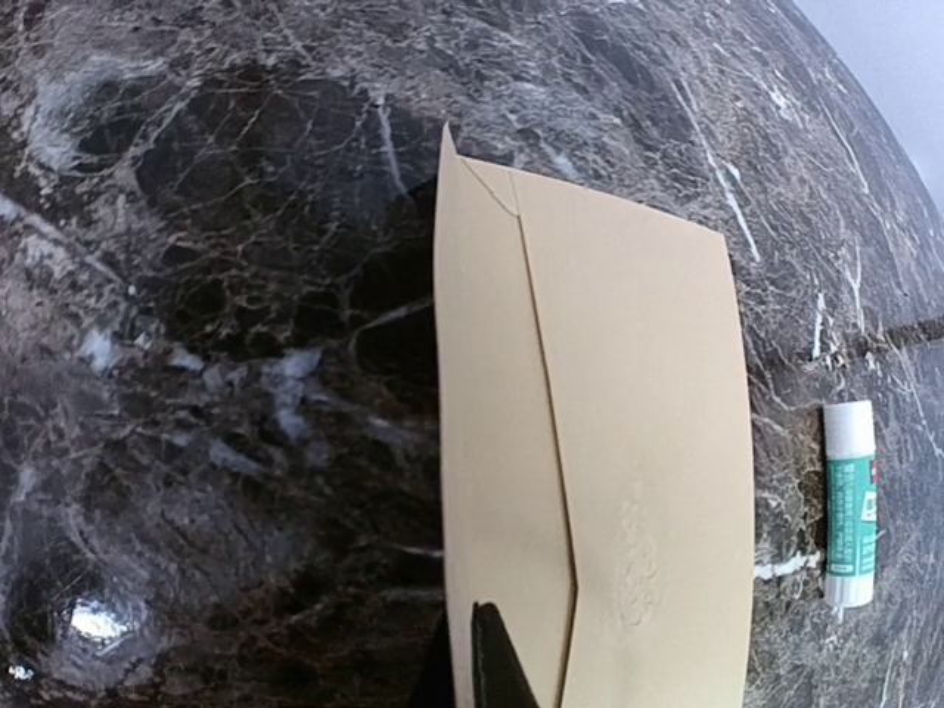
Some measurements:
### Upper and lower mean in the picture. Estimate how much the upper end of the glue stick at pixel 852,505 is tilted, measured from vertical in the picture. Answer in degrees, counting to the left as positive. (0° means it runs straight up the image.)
0

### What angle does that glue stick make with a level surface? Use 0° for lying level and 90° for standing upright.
0°.

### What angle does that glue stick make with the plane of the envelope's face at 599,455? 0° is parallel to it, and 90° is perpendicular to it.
0°.

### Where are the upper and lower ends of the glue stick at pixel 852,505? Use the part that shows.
846,403 and 848,608

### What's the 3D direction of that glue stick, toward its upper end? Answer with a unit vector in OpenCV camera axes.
[-0.04, -0.98, 0.19]

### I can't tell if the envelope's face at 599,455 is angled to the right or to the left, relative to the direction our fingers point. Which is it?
To the right.

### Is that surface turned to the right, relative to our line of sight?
Yes.

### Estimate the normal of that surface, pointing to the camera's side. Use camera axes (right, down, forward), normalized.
[0.42, -0.19, -0.89]

